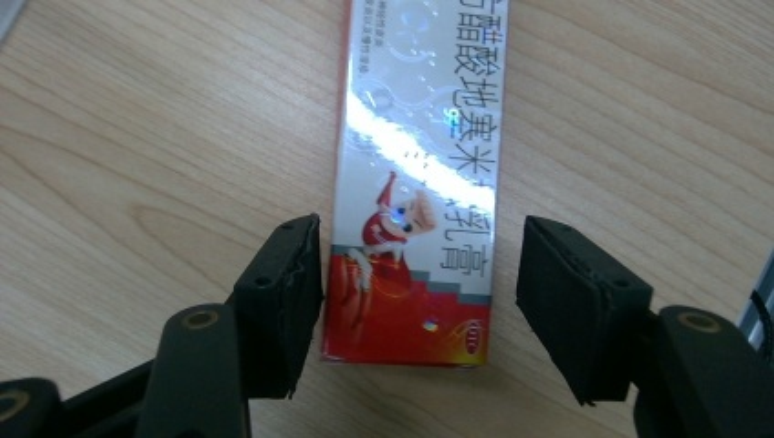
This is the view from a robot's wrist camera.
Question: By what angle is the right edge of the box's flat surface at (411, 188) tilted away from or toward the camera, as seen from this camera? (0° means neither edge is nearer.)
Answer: 4° away.

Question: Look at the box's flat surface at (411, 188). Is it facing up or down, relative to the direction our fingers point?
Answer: Up.

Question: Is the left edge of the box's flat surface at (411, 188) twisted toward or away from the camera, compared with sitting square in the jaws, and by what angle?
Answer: 0°.

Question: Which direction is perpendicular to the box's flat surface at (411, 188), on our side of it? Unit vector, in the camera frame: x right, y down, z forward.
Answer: [0.01, -0.04, -1.00]

